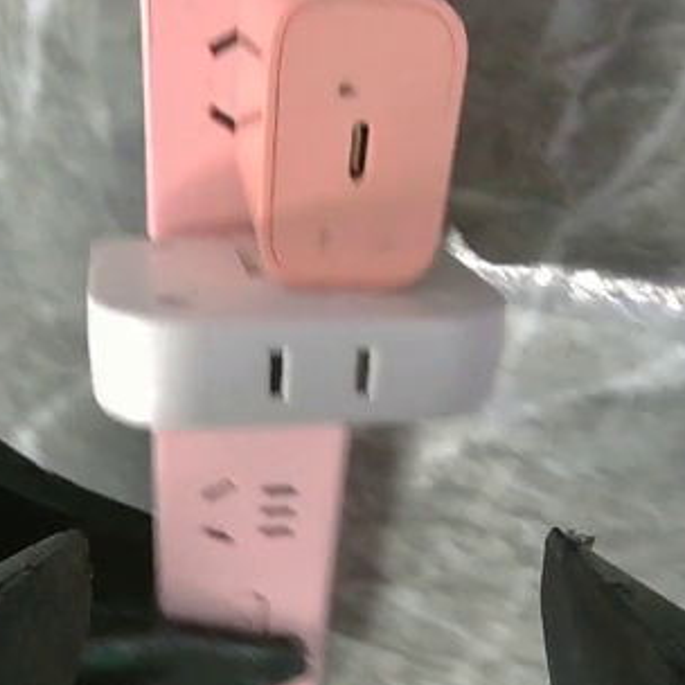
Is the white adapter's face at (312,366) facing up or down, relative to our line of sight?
Down.
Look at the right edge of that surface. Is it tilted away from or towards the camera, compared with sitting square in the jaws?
Away.
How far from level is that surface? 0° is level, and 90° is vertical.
46 degrees.
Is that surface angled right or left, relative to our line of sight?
Right.
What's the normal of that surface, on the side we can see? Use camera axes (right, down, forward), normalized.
x=0.19, y=0.34, z=-0.92
